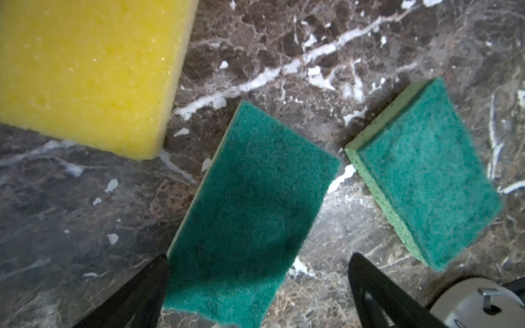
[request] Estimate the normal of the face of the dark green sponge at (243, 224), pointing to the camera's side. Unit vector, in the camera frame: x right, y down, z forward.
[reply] (0.23, 0.15, -0.96)
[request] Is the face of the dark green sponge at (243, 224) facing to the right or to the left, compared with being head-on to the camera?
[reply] to the right
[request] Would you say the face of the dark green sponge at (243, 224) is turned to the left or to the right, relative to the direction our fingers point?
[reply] to the right
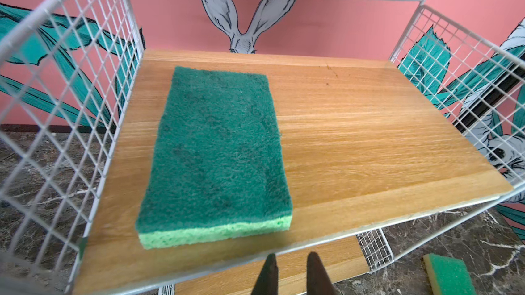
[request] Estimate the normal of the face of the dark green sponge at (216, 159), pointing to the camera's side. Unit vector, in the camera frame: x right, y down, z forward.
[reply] (0.11, -0.63, -0.77)
